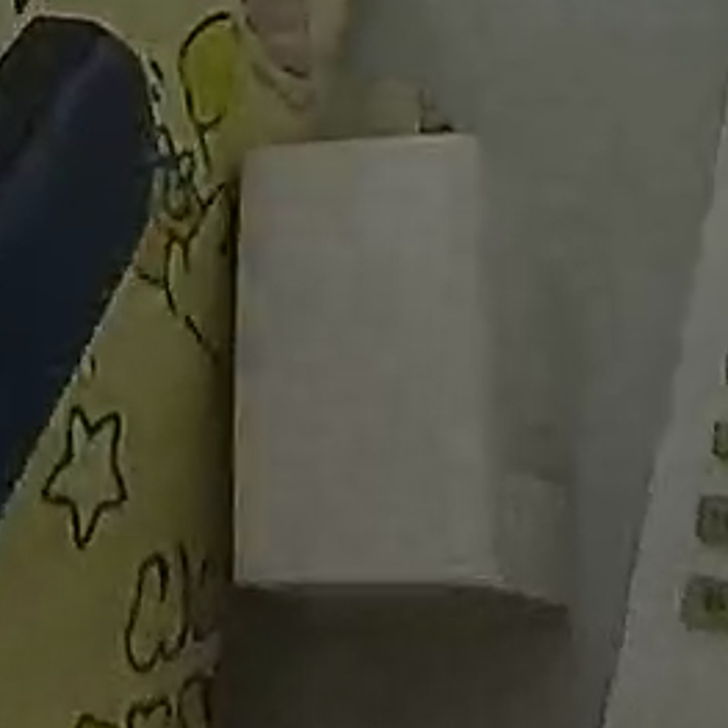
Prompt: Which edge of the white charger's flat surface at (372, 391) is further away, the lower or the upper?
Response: The upper edge.

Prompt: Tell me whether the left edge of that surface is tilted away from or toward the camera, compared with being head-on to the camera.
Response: Away from the camera.

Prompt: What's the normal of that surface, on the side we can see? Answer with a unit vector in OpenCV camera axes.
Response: x=-0.25, y=-0.20, z=-0.95

